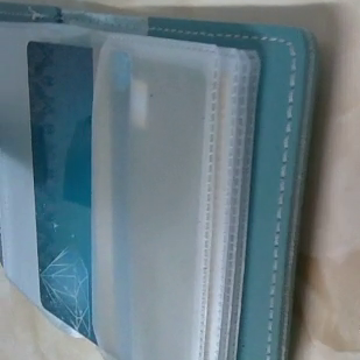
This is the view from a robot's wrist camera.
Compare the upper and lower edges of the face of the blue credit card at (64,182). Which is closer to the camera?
upper
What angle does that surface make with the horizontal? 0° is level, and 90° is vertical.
1 deg
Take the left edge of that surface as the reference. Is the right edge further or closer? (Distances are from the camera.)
closer
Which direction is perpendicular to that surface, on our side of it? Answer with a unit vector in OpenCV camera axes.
(-0.83, 0.08, -0.56)
